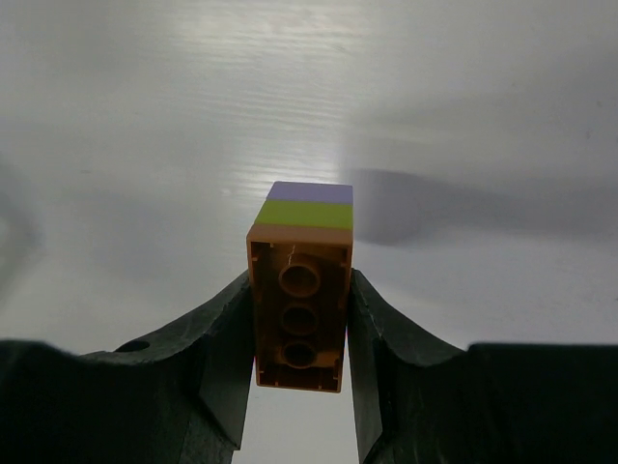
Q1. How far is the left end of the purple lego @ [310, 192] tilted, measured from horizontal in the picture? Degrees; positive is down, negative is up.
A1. -4

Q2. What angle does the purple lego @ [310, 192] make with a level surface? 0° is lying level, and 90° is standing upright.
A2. 7°

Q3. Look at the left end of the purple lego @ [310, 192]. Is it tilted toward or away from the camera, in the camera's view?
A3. Away

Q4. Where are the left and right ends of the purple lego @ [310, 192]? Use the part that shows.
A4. [267, 189] and [353, 196]

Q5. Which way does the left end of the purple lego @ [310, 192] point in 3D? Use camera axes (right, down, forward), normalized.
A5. x=-0.98, y=-0.09, z=0.17

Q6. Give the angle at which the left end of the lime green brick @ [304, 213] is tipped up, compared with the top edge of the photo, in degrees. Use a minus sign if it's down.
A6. 3

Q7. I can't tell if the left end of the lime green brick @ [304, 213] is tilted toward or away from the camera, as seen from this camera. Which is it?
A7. Away

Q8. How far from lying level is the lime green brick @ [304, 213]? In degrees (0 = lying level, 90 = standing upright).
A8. 8°

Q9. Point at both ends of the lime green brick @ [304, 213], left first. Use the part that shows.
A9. [255, 211] and [352, 216]

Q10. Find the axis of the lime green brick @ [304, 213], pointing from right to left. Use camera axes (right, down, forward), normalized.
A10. x=-0.99, y=-0.06, z=0.15

